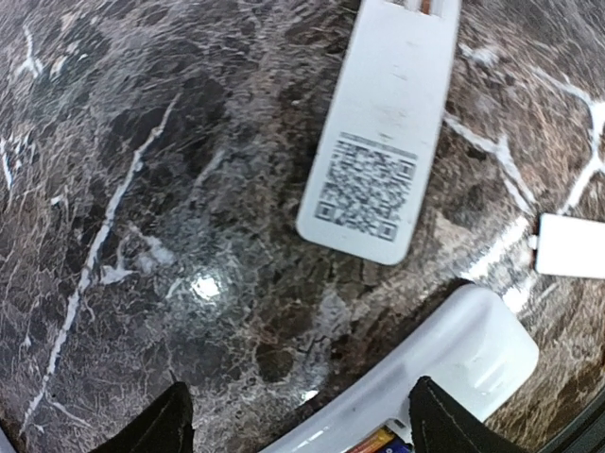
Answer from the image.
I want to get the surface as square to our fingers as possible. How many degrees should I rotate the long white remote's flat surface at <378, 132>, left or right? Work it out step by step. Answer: Normal (right, down, forward): (-0.13, 0.00, -0.99)
Fingers: (-0.02, -0.40, 0.92)
Result: Turn it right by 9°
